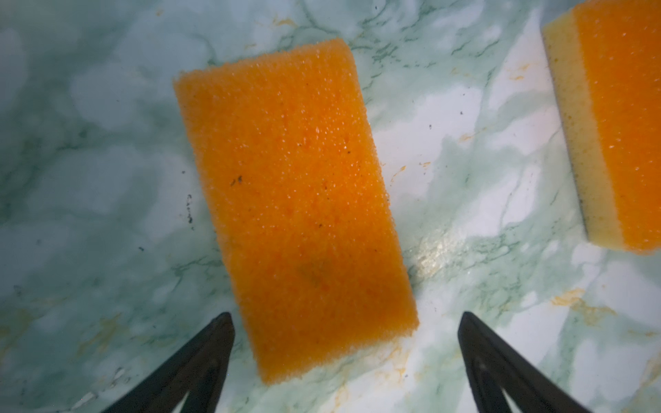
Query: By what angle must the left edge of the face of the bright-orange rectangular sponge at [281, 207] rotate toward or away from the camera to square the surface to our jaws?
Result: turn it away from the camera by 6°
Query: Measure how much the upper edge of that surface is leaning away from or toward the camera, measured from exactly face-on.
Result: toward the camera by 5°
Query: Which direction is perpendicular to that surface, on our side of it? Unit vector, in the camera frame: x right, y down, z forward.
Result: x=0.05, y=0.09, z=-0.99
